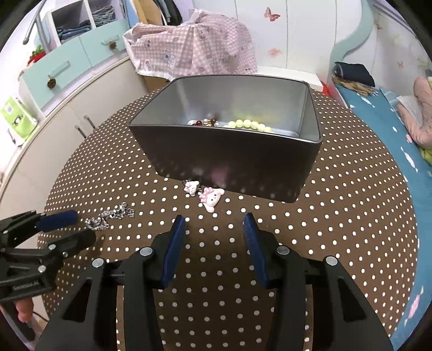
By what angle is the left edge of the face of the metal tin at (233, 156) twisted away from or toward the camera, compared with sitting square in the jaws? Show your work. Normal (right, down, forward): [-0.32, 0.78, -0.53]
Line between the fingertips: [1.00, 0.00, 0.02]
Result: 19° away
